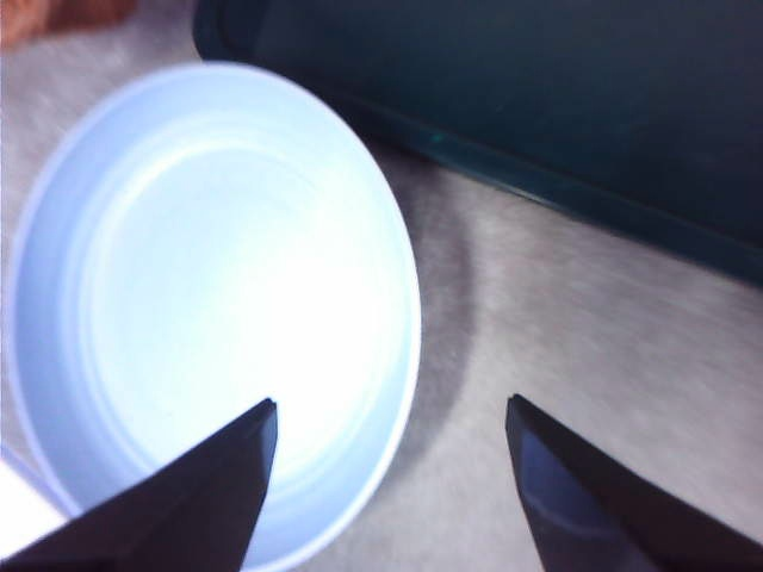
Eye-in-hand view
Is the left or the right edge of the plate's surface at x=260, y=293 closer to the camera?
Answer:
the right edge
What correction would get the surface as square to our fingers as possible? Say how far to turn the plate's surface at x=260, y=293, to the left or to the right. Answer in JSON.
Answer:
{"turn": "right", "degrees": 23}
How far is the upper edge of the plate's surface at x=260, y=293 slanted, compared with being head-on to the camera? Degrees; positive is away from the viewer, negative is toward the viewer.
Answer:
1
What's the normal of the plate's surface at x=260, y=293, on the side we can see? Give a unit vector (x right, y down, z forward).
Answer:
(-0.37, -0.03, -0.93)
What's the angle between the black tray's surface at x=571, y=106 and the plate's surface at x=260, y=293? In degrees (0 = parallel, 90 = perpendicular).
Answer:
1 degree
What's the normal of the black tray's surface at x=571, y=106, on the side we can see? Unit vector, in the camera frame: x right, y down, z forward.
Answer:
(-0.38, -0.04, -0.93)
